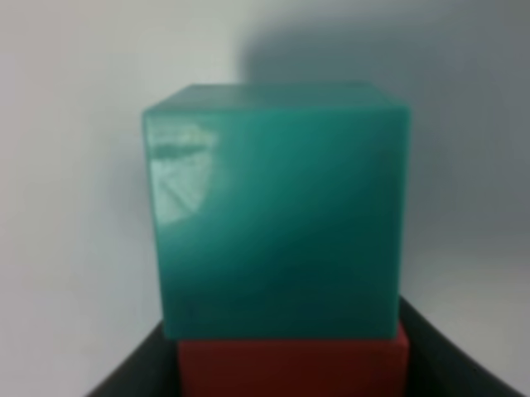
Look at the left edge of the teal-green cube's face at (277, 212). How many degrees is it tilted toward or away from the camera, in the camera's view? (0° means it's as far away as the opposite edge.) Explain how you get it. Normal (right, down, forward): (-0.05, 0.33, -0.94)
Result: 1 deg away.
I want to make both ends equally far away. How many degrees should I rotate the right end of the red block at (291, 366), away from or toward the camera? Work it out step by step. Ends: right (410, 366); left (176, 366)
Axis, left to right (right, down, forward): (1.00, -0.02, -0.05)
Result: 0 deg.
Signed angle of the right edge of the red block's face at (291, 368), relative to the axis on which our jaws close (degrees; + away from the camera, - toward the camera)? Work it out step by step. Normal (right, down, forward): (-0.04, 0.33, -0.94)
Line between the fingertips: (1.00, -0.01, 0.00)
Result: -2
